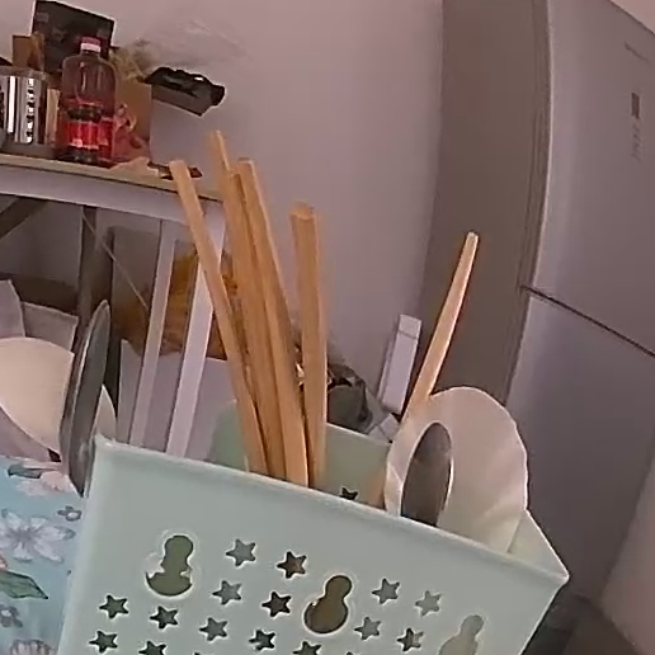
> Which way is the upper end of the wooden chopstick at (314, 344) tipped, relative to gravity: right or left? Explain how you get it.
Ends: upper (301, 203); lower (315, 485)
Axis, lower to upper (right, down, forward): (0.02, -0.80, -0.59)
Up: (0.27, -0.95, -0.14)
Result: Left
